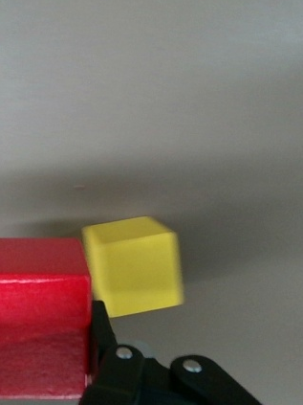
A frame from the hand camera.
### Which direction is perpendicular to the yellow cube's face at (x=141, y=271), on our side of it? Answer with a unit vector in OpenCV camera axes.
(0.34, 0.17, -0.93)

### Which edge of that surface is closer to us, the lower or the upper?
The upper edge

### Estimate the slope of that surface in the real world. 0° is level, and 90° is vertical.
2 deg

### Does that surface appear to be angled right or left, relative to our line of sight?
Right

